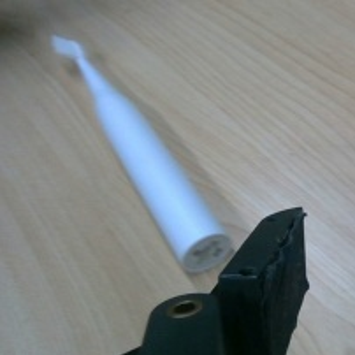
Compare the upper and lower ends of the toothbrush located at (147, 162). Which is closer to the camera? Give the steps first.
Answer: Ends: upper (64, 33); lower (213, 266)
Axis, lower to upper (right, down, forward): (-0.34, -0.56, 0.75)
Result: Lower.
